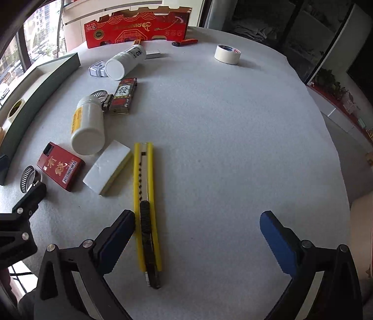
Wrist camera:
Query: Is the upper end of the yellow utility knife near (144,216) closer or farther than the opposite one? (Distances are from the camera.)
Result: farther
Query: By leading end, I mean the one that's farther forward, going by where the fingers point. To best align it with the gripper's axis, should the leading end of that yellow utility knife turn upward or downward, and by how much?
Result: turn it 51 degrees down
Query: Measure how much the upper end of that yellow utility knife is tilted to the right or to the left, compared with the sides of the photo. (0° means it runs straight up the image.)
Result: 4 degrees left
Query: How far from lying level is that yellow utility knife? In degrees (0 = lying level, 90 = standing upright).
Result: 0 degrees
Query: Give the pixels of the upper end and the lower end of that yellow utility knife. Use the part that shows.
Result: (144,142) and (154,289)
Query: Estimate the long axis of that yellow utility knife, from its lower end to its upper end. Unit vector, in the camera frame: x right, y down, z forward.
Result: [-0.11, -0.88, 0.46]
